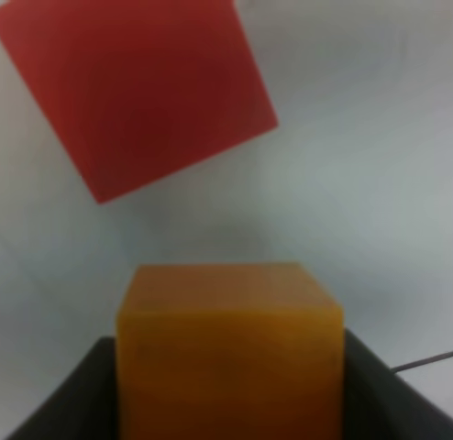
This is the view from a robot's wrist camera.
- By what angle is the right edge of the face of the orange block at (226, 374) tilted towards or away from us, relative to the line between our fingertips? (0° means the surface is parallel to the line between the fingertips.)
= away by 2 deg
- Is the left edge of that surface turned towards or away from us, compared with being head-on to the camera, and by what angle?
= towards by 5 deg
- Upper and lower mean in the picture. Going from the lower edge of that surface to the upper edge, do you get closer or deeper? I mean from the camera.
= closer
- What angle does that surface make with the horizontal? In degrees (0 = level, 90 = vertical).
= 20 deg
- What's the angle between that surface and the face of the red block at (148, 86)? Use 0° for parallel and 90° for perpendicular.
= 20 deg
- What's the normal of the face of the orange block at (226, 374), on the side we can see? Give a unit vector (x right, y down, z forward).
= [0.09, 0.14, -0.99]
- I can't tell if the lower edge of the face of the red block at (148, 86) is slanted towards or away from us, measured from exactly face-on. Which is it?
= away
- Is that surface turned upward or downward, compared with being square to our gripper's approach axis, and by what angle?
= down by 6 deg
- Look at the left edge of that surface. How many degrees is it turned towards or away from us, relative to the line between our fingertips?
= towards by 6 deg
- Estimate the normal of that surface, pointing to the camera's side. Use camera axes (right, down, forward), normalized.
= [0.16, 0.46, -0.87]
